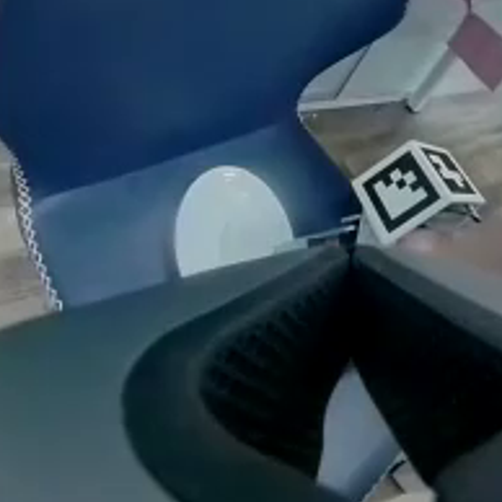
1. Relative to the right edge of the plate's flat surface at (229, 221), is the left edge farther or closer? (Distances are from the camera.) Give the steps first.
Normal (right, down, forward): (0.36, -0.37, -0.85)
Result: closer
